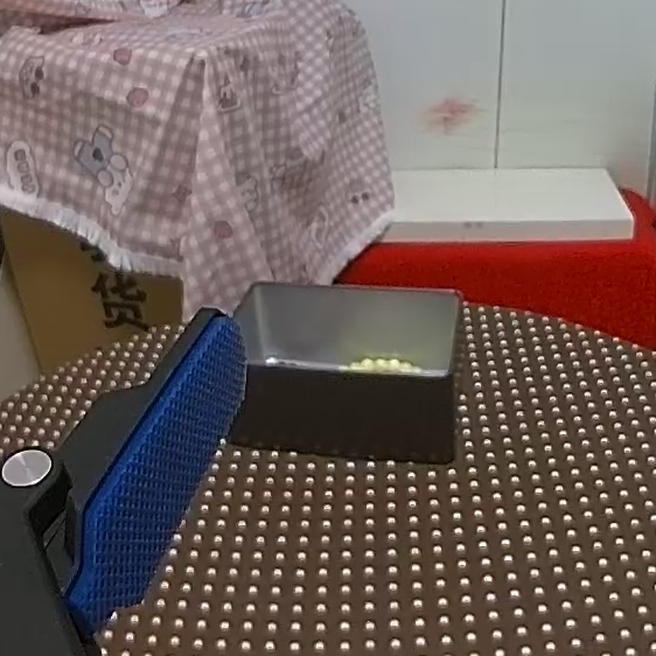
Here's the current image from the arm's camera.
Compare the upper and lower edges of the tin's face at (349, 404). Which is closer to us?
upper
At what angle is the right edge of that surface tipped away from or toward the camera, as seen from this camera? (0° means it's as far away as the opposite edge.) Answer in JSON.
{"direction": "toward", "degrees": 14}
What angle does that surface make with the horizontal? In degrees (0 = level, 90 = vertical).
89 deg
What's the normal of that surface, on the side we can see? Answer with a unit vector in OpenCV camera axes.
x=-0.22, y=0.55, z=-0.81
